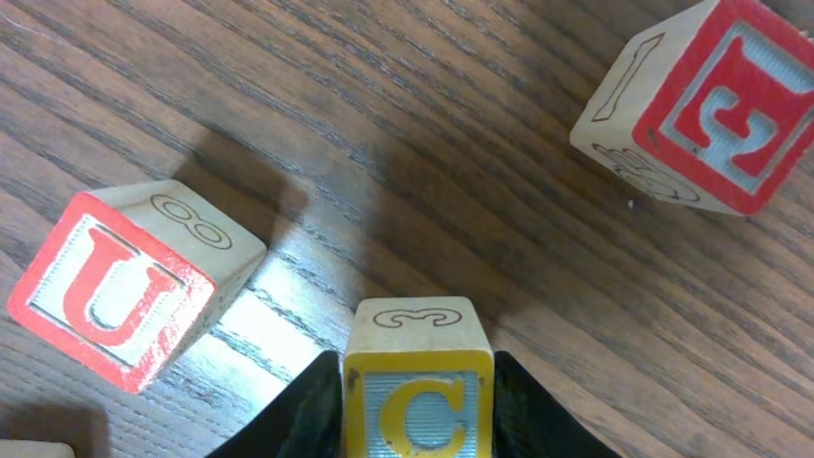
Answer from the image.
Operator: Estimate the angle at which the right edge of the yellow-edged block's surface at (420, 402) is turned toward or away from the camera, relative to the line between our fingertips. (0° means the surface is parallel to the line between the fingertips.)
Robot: 1 deg away from the camera.
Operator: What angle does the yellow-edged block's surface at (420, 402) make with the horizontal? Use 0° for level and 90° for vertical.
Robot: 7 deg.
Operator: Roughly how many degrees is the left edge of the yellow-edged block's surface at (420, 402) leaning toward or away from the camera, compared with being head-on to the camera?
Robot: 2 deg toward the camera.
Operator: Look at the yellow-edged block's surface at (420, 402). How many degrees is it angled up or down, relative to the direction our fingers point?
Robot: 23 deg up.
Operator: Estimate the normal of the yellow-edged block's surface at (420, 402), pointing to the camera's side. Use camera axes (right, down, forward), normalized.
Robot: (0.01, 0.06, -1.00)
